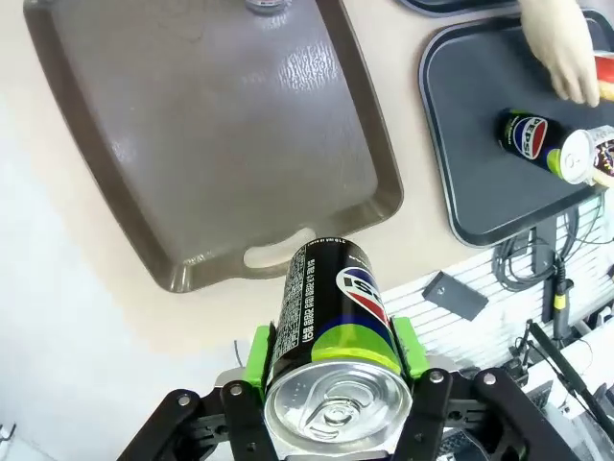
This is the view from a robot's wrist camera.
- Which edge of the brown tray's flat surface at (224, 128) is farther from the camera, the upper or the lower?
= lower
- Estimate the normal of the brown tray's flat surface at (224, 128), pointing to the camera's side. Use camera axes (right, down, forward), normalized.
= x=0.08, y=0.45, z=-0.89
